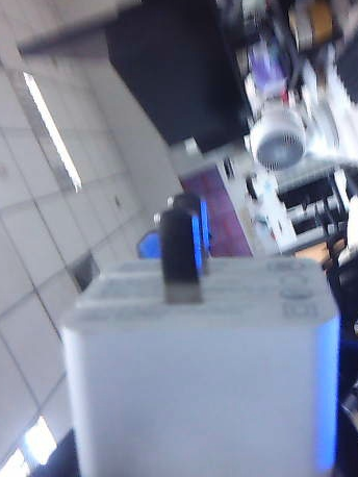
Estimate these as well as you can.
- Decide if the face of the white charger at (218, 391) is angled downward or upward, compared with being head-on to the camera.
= Downward
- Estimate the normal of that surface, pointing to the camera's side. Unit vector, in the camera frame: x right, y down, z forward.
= (-0.21, 0.11, -0.97)
